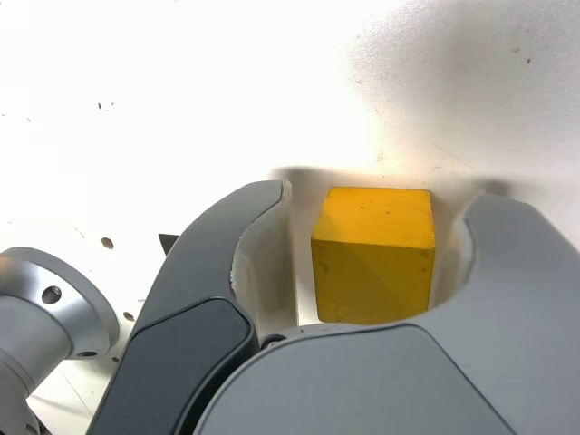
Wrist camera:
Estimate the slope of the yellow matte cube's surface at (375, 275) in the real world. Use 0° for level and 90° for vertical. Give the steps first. Normal (right, down, forward): (-0.28, 0.47, -0.84)
Up: (-0.28, 0.52, -0.81)
Result: 3 degrees
